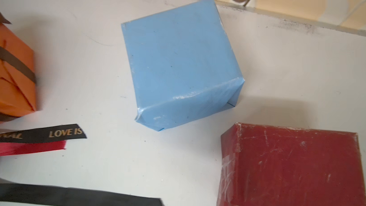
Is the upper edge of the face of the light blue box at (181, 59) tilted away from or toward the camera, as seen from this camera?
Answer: Away from the camera
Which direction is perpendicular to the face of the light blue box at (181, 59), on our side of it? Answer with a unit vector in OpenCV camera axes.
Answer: x=-0.08, y=-0.43, z=-0.90
